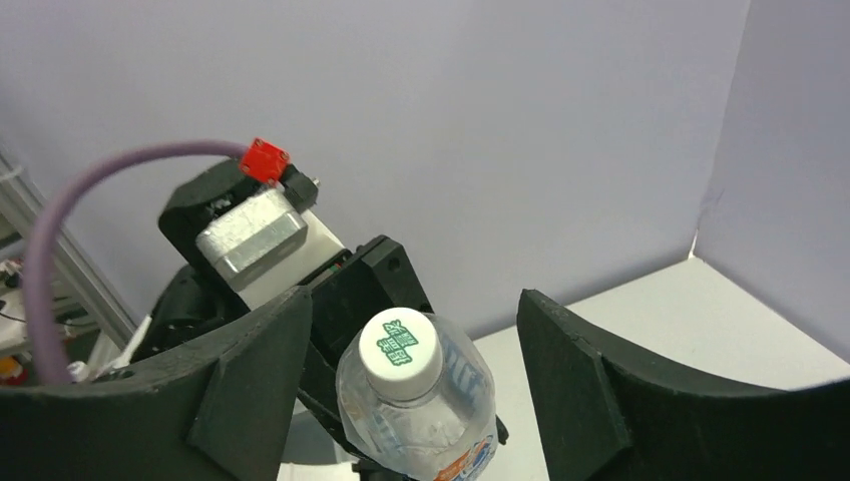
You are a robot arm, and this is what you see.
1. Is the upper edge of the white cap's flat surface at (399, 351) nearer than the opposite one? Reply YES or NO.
NO
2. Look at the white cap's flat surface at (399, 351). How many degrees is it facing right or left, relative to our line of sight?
Left by 11°.
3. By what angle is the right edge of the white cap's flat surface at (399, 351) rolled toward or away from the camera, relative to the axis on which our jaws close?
Toward the camera by 8°.
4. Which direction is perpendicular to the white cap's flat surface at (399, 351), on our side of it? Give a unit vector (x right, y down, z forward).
(-0.13, -0.51, -0.85)
